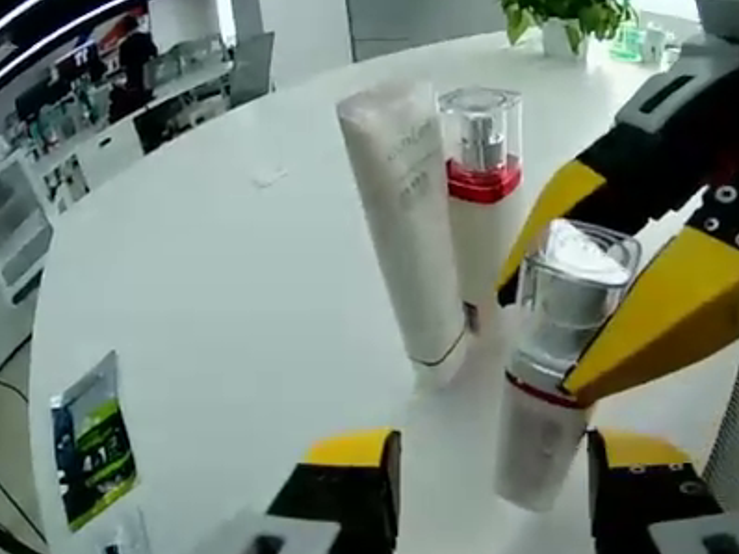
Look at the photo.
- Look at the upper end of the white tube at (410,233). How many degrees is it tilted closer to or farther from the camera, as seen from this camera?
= 39° closer to the camera
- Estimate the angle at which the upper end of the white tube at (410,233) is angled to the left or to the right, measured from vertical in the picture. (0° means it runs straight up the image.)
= 11° to the left
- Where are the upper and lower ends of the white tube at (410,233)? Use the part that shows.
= (385,84) and (443,382)
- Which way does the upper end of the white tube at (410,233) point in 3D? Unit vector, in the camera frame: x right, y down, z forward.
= [-0.24, -0.76, -0.61]
